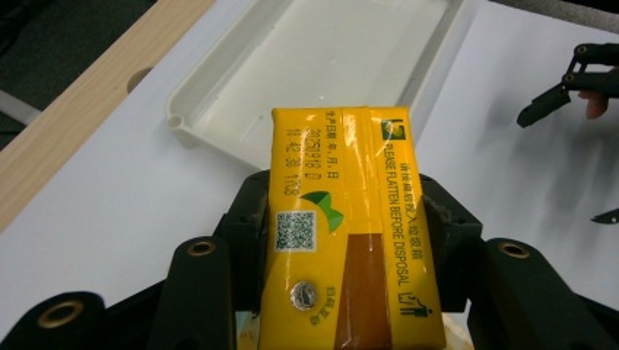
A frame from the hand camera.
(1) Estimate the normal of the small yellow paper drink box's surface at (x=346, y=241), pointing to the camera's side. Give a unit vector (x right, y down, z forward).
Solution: [0.01, -0.42, -0.91]
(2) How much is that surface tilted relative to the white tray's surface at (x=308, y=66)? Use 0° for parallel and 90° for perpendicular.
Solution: 4 degrees.
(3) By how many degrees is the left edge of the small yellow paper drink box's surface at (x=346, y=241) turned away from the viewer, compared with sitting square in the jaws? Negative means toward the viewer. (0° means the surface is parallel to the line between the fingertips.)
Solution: 0
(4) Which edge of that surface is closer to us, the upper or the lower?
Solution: Lower.
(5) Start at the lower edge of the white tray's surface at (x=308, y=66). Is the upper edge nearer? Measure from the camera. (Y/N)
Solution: N
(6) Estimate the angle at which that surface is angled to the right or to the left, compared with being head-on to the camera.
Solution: Left by 4 degrees.
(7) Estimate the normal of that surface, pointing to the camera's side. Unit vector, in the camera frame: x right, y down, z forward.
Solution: [-0.05, -0.38, -0.92]
